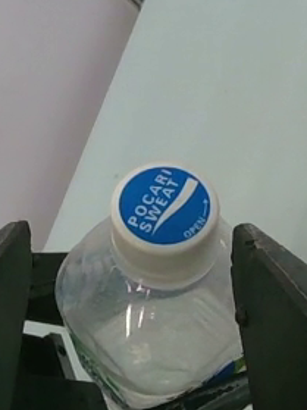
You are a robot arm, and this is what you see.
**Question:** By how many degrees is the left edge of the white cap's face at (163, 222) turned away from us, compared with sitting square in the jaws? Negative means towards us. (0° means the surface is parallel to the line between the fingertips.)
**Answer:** 5

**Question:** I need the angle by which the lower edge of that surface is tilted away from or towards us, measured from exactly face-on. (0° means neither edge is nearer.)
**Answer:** 19 deg towards us

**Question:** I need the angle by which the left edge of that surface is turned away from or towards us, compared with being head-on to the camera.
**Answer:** 3 deg away from us

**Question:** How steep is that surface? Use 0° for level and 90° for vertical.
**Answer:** 37 deg

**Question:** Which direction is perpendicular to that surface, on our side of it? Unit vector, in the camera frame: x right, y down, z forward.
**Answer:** [-0.07, -0.36, -0.93]

